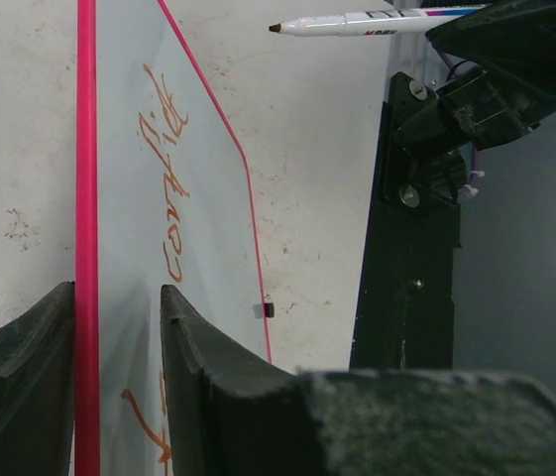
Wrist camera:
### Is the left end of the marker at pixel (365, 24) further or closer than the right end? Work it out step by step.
Ends: left (269, 28); right (481, 18)
Axis, right to left (right, down, forward): (-0.94, 0.06, -0.33)
Result: closer

